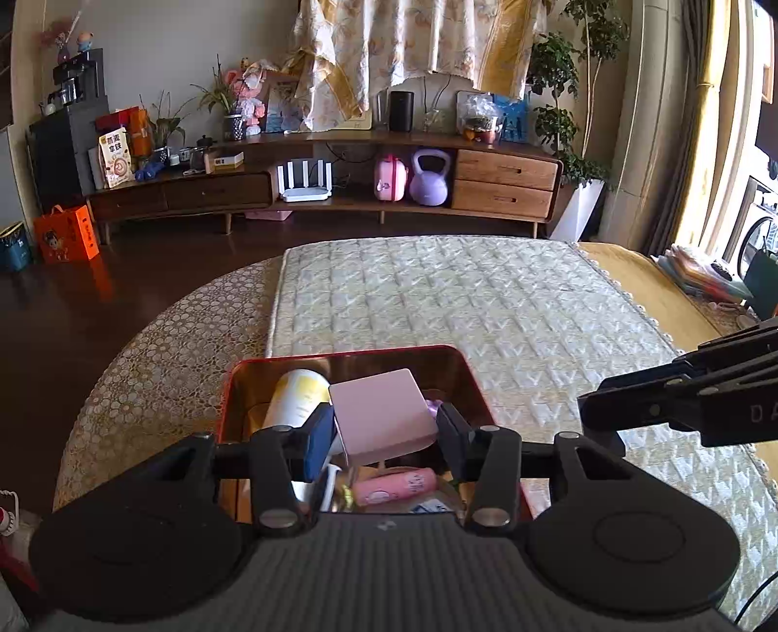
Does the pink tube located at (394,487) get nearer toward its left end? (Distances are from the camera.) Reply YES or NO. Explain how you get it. Ends: left (353,496); right (435,477)
Axis, right to left (right, down, forward): x=-0.95, y=0.11, z=-0.29
Result: YES
